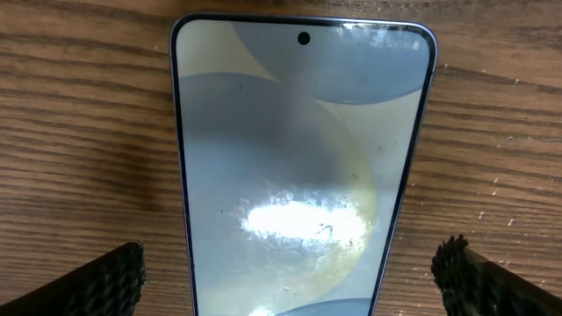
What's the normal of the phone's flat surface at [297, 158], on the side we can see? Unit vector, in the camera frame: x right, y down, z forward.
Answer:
(-0.02, 0.38, -0.93)
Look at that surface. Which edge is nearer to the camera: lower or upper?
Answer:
upper
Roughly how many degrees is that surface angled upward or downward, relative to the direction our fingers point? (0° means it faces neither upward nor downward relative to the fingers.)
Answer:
4 degrees up
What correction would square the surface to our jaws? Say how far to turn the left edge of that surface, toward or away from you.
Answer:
turn it 1 degree toward me
